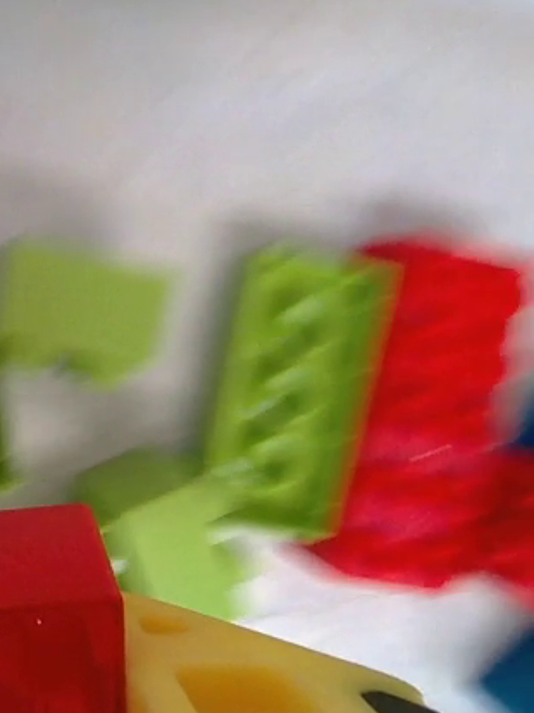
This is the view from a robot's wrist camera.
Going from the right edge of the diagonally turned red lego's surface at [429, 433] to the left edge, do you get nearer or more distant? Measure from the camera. nearer
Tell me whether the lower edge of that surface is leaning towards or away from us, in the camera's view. away
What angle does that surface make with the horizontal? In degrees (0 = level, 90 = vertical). 4°
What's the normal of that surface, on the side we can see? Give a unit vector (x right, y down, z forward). x=0.44, y=0.08, z=-0.89
